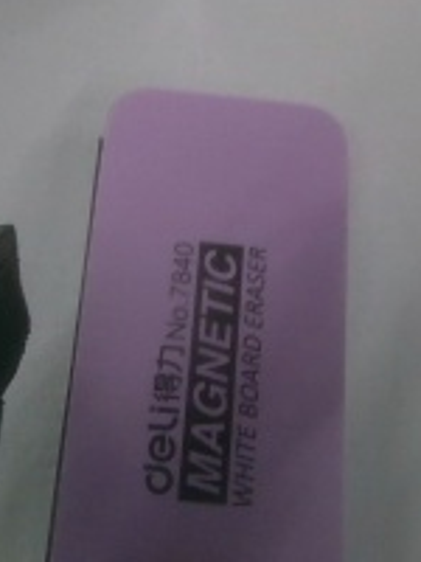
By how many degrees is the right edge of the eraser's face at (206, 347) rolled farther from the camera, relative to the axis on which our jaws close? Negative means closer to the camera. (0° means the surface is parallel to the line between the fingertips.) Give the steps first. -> Normal (right, down, forward): (0.12, -0.20, -0.97)
Line between the fingertips: (1.00, 0.00, 0.06)
Result: 3
